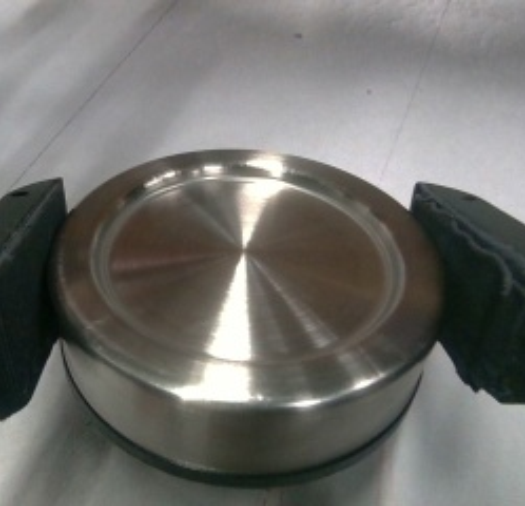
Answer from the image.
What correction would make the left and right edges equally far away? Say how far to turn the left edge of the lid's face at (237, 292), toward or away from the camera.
turn it away from the camera by 6°

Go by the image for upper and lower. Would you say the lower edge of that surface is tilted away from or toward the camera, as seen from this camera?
toward

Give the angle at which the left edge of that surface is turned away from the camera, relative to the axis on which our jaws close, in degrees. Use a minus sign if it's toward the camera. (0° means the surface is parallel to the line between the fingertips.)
-2

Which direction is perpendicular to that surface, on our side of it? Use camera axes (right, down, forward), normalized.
(0.12, -0.69, -0.71)

